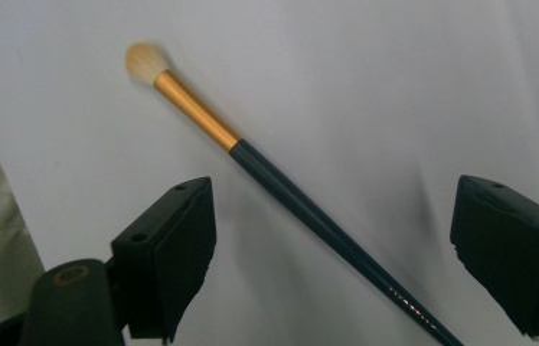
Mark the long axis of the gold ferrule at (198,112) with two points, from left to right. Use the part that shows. (159,75) and (234,146)
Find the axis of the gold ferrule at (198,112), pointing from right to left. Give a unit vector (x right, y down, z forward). (-0.73, -0.69, 0.03)
